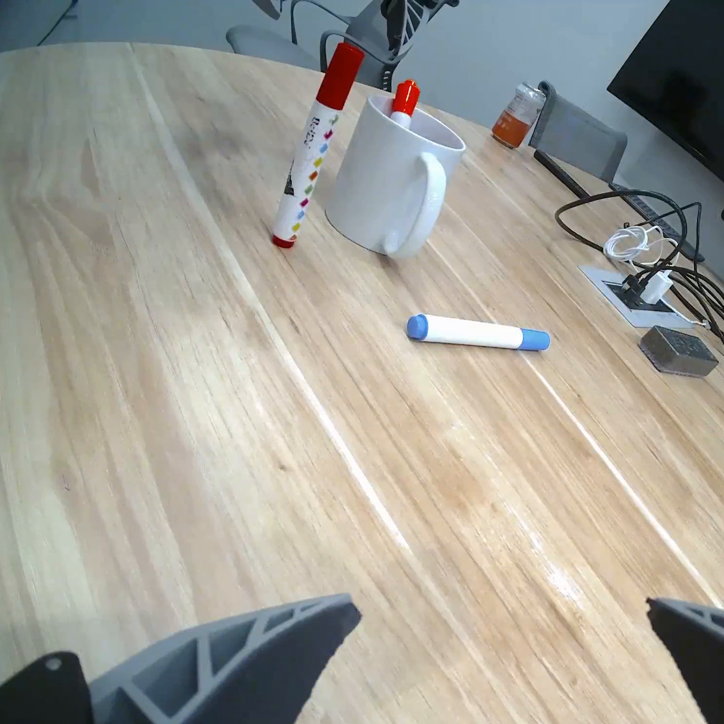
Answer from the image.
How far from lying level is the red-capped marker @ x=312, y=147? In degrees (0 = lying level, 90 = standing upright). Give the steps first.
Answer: Ends: lower x=280, y=247; upper x=353, y=44
Axis, upper to lower (right, down, forward): [-0.34, 0.77, 0.55]
Up: [0.33, -0.72, -0.61]
Result: 85°.
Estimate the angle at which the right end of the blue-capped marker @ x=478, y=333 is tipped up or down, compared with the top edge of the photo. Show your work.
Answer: Ends: right x=550, y=342; left x=406, y=325
Result: Down by 7°.
